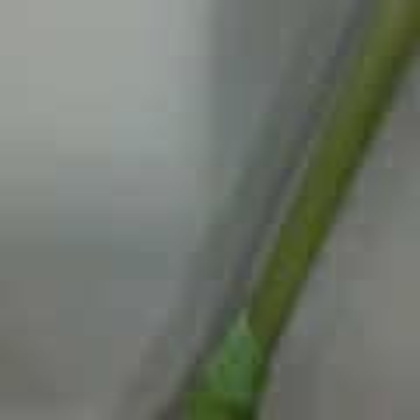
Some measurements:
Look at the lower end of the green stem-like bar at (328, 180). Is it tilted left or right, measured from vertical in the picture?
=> Left.
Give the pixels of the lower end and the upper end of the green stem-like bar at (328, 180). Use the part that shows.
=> (255, 338) and (413, 0)
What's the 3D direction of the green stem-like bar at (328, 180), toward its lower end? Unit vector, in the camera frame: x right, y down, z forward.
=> [-0.38, 0.91, 0.16]
